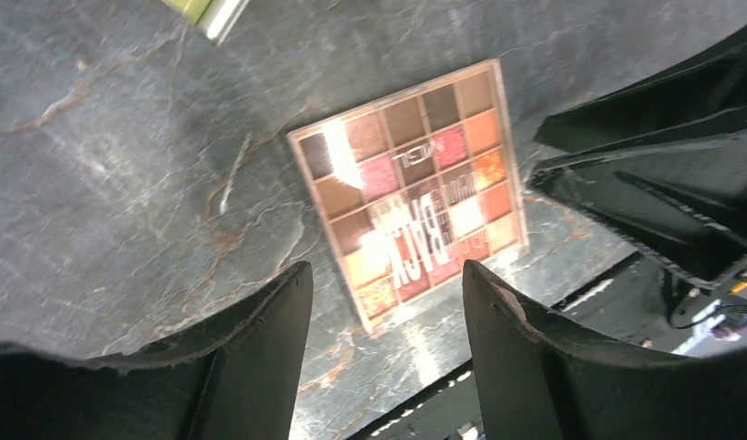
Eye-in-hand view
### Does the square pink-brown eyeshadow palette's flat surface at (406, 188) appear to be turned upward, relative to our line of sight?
No

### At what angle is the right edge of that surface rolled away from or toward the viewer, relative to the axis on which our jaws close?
23 degrees away from the viewer

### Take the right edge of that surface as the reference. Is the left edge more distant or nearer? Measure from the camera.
Nearer

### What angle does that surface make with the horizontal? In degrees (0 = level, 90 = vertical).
0 degrees

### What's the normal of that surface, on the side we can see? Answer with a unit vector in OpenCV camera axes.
[0.36, 0.28, -0.89]

